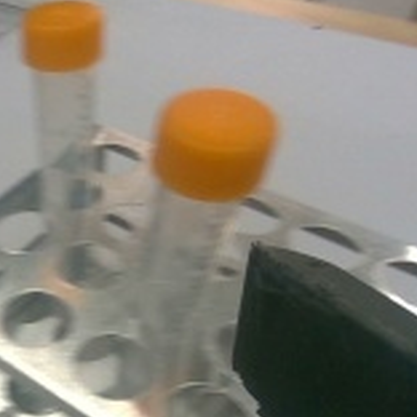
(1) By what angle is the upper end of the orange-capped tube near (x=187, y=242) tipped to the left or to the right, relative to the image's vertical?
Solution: right by 14 degrees
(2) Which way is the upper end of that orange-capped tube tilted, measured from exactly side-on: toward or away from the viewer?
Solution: toward
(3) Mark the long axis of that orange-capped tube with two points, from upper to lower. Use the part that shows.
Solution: (x=226, y=89) and (x=150, y=384)
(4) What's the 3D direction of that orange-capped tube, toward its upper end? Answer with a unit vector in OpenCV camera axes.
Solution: x=0.18, y=-0.74, z=-0.64
